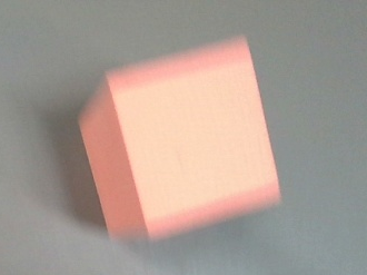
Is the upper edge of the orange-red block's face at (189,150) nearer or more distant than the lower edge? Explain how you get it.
Normal (right, down, forward): (0.41, -0.22, -0.89)
Result: More distant.
